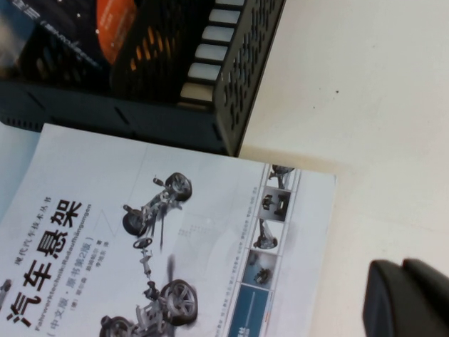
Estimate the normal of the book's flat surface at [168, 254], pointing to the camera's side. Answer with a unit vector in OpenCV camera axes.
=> (-0.16, -0.42, -0.89)
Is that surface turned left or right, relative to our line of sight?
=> Left
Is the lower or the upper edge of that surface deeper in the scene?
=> The upper edge
